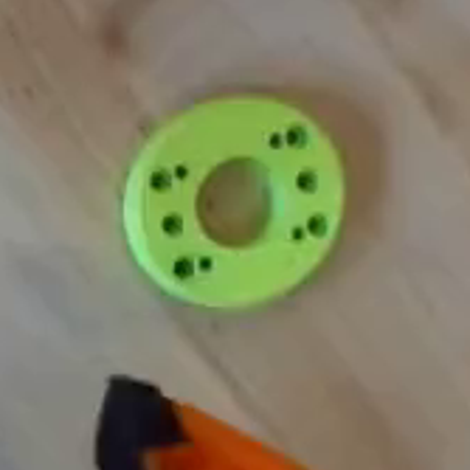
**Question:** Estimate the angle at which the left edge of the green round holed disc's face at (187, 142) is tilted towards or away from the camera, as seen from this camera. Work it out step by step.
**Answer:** Normal (right, down, forward): x=0.33, y=0.00, z=-0.94
Result: 17° towards

